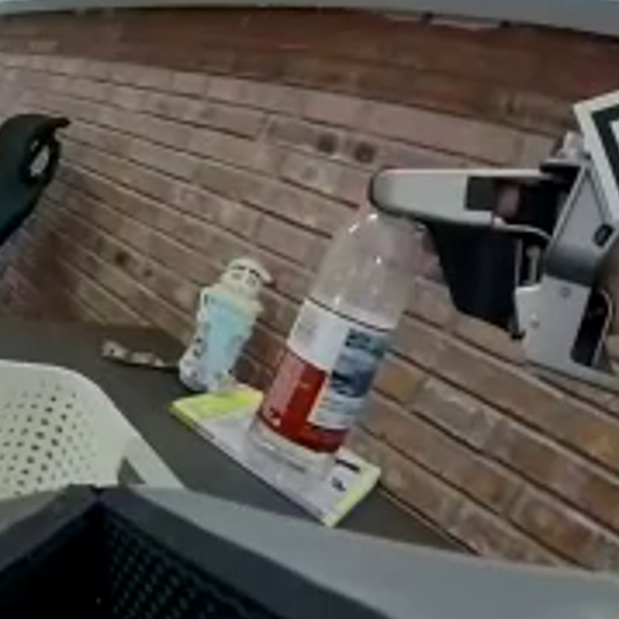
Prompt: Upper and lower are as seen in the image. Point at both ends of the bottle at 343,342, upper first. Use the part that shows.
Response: 394,217 and 284,464

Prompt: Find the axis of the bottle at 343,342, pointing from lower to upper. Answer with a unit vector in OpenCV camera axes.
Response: [0.38, -0.91, -0.15]

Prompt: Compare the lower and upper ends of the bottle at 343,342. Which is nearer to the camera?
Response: Upper

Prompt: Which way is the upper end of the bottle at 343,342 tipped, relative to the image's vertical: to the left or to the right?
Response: Right

